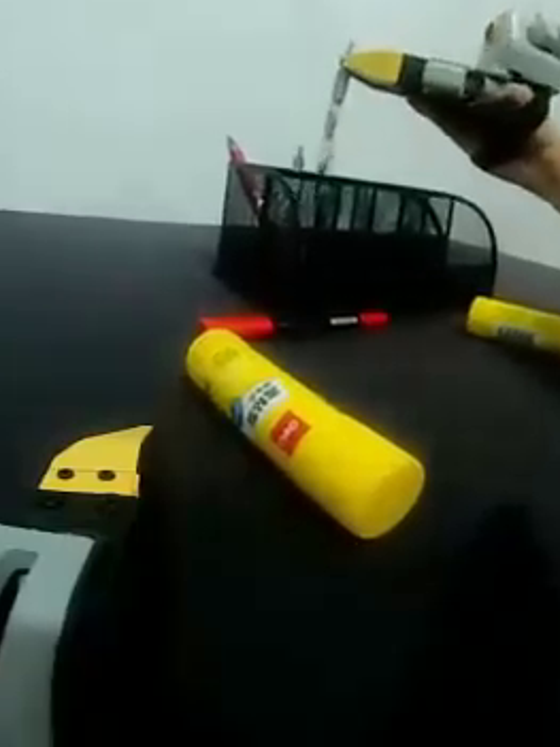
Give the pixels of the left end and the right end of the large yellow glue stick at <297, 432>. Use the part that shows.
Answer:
<197, 338> and <405, 516>
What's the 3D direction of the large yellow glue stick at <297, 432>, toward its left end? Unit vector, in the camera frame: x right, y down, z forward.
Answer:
x=-0.54, y=-0.42, z=0.73
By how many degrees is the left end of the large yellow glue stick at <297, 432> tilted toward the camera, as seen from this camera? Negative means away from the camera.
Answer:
-45
